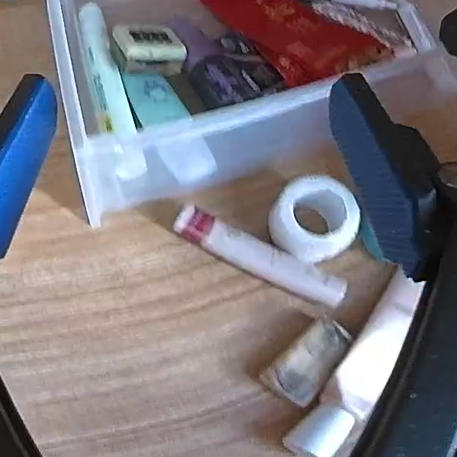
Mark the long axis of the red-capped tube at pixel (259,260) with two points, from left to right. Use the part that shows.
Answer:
(177,214) and (344,299)
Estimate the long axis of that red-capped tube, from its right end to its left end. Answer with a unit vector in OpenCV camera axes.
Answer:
(-0.86, -0.51, 0.01)
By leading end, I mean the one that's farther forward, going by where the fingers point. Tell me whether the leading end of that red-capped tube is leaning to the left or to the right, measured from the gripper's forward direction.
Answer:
left
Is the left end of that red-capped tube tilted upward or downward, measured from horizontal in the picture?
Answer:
up
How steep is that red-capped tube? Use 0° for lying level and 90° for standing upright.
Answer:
0°
